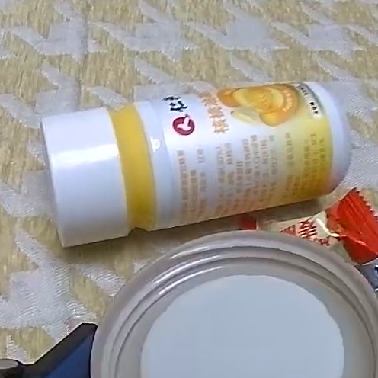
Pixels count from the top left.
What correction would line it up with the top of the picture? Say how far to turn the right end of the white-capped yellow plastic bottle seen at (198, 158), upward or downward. turn it downward by 10 degrees
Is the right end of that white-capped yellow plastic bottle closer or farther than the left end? farther
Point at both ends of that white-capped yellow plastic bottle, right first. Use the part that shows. (349, 132) and (48, 186)
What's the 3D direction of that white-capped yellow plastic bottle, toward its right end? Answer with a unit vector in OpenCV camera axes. (0.95, -0.19, 0.26)
